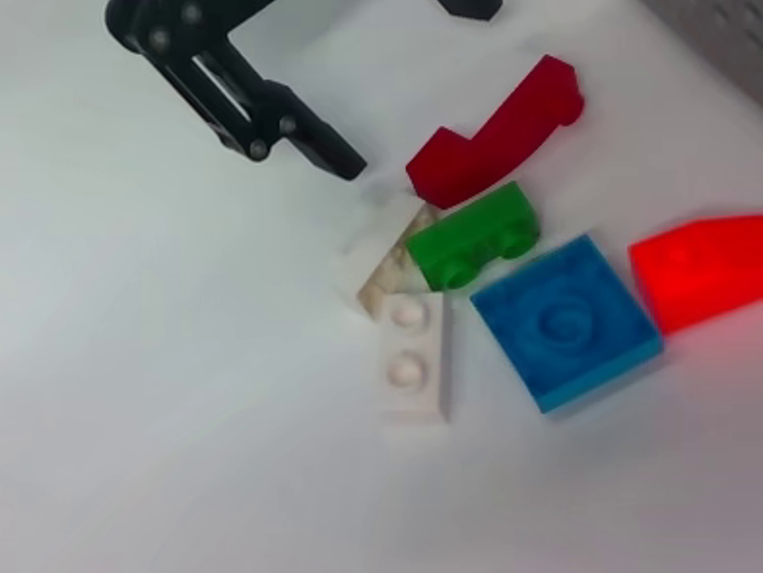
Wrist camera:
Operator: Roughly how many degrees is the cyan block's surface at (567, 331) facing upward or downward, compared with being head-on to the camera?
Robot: upward by 23 deg
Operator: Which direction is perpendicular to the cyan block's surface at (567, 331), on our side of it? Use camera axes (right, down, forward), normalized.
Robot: x=-0.26, y=-0.42, z=-0.87
